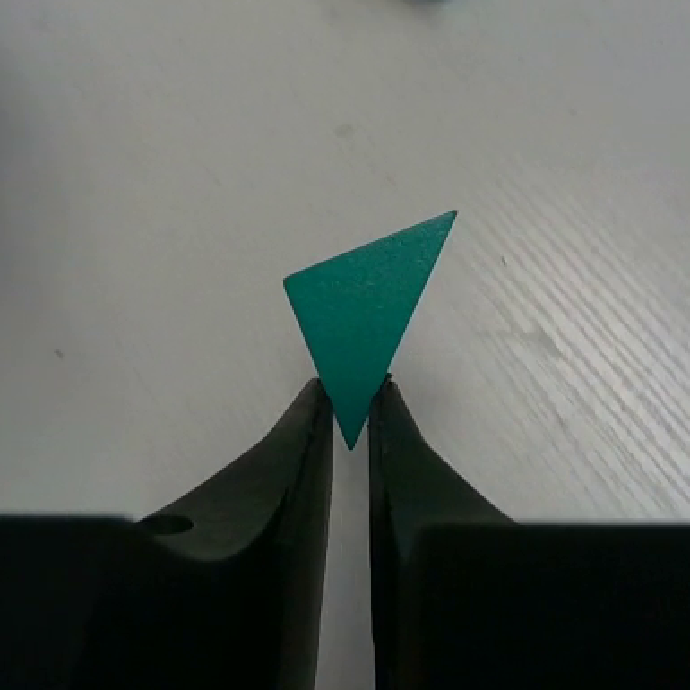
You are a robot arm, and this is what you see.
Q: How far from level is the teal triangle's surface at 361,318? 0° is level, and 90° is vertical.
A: 14°
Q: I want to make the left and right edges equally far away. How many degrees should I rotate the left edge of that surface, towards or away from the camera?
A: turn it towards the camera by 14°
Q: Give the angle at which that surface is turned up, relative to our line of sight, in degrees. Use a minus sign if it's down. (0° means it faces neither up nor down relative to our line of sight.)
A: -1
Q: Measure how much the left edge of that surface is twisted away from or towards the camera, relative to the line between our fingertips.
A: away from the camera by 12°
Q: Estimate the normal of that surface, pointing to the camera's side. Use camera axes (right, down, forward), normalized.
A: (-0.27, 0.05, -0.96)
